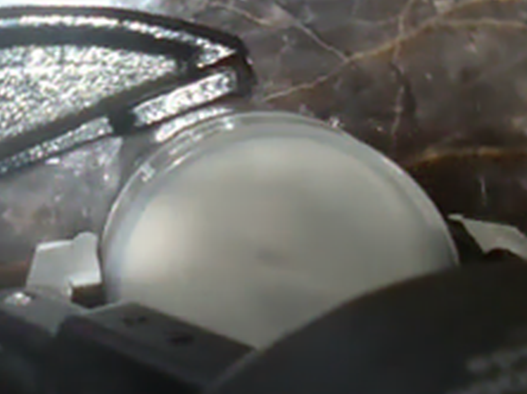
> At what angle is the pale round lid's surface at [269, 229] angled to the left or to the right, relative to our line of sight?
right by 7 degrees
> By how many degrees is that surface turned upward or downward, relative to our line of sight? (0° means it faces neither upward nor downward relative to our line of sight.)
down by 6 degrees
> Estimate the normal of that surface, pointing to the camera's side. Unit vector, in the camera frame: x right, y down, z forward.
x=0.12, y=0.07, z=-0.99
